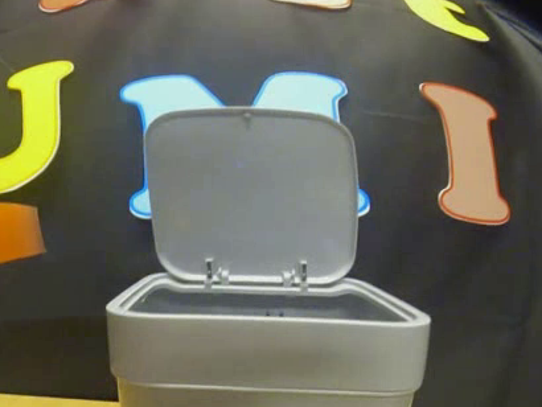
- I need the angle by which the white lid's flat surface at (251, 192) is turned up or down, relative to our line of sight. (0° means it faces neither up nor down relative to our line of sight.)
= Down by 1 degree.
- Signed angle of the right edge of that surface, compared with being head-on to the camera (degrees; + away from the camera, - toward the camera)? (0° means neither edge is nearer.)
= 5
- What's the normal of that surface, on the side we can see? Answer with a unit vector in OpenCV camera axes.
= [0.12, 0.04, -0.99]
